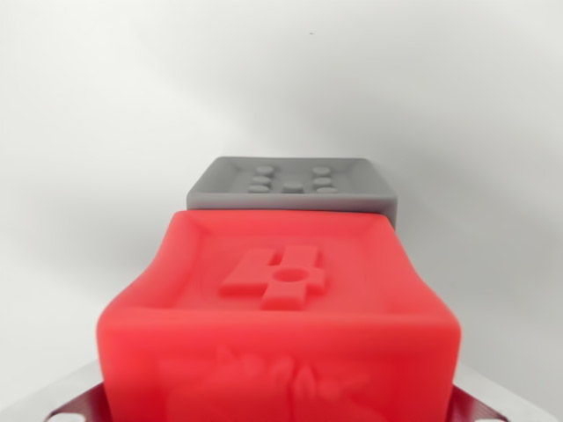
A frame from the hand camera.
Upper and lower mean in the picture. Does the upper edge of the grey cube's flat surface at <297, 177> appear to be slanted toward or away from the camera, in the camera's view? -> away from the camera
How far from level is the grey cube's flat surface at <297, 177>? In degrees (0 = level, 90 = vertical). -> 90 deg
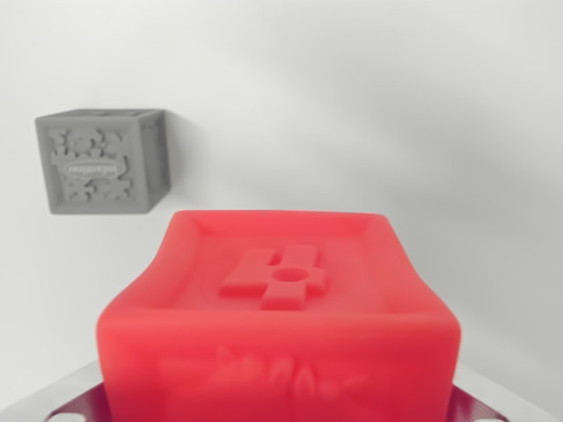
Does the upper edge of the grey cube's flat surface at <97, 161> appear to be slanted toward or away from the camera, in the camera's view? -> toward the camera
